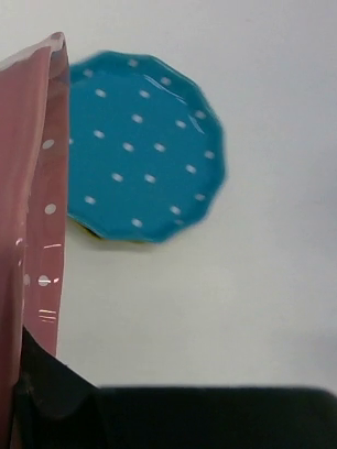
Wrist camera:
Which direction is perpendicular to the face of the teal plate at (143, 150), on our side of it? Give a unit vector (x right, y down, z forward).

(0.45, -0.23, -0.86)

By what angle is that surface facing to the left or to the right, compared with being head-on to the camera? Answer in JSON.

{"direction": "right", "degrees": 25}

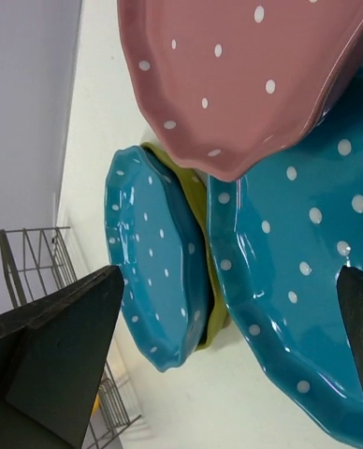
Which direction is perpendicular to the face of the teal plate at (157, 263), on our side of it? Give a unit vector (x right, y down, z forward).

(-0.90, 0.15, -0.41)

